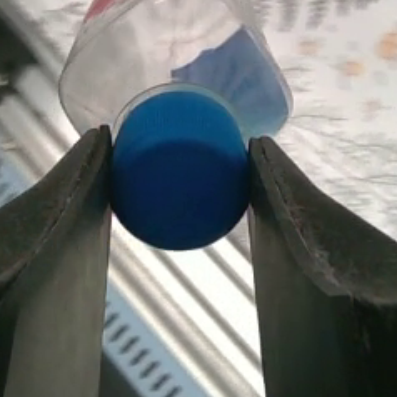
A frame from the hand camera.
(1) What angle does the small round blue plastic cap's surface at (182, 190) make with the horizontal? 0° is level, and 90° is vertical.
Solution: 30°
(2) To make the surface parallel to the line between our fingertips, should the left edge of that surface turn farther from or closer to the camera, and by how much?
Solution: turn it 7° farther from the camera
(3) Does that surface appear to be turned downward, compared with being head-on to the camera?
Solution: yes
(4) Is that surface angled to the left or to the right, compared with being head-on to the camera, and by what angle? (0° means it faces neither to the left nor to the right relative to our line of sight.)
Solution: 6° right
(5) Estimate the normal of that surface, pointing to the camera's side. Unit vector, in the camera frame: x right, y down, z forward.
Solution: (0.13, 0.35, -0.93)
